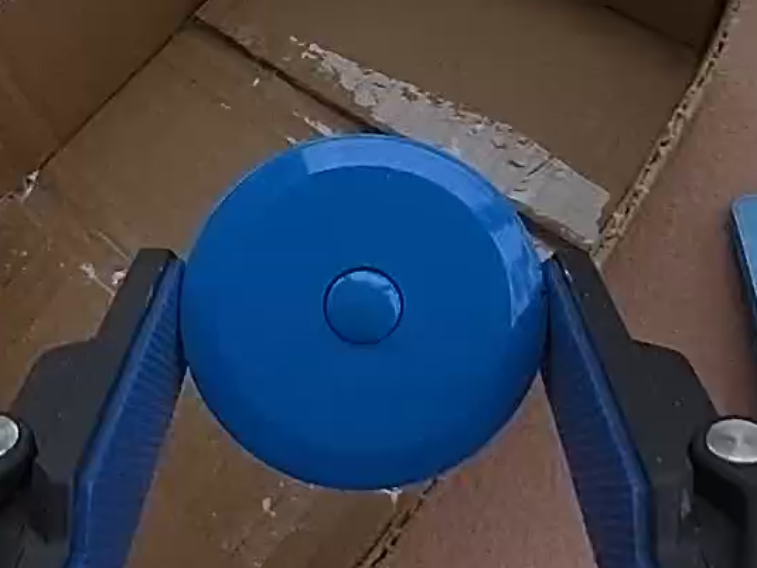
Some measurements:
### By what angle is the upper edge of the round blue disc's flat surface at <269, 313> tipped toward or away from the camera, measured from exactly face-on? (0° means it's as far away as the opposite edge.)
Away by 7°

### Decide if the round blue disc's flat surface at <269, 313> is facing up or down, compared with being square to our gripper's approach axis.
Up

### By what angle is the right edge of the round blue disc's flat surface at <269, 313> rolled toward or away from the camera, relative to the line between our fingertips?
Toward by 2°

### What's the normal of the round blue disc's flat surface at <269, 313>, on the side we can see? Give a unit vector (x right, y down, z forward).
(-0.01, -0.16, -0.99)

